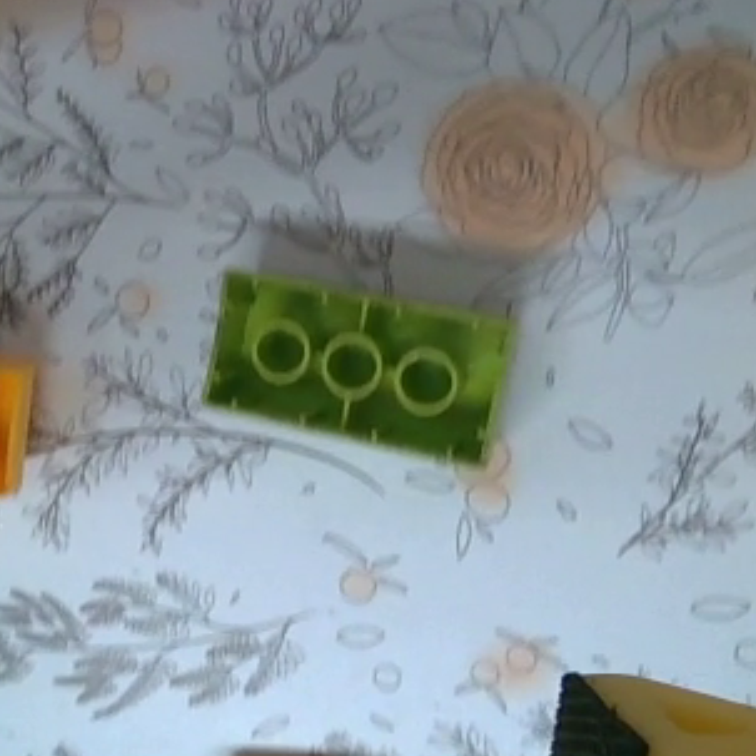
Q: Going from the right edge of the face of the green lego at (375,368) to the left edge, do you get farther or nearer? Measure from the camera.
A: Farther
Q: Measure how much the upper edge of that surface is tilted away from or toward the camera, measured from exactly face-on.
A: 3° toward the camera
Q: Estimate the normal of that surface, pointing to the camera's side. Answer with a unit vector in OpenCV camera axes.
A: (-0.23, 0.06, -0.97)
